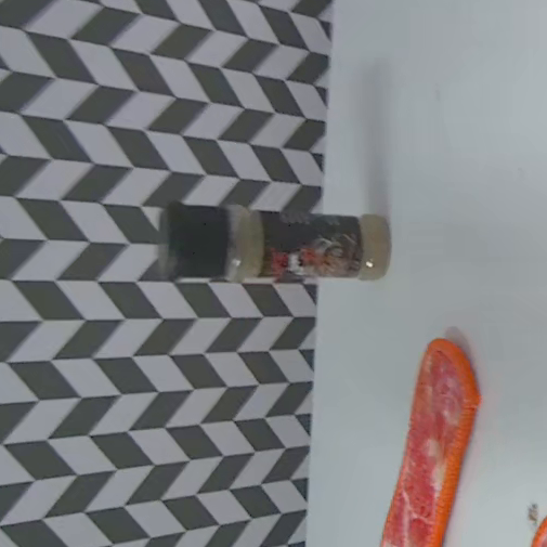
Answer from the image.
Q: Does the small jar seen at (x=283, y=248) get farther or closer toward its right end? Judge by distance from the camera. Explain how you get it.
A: Ends: right (x=389, y=246); left (x=159, y=250)
Axis, left to right (right, down, forward): x=0.97, y=-0.03, z=0.24
Result: farther
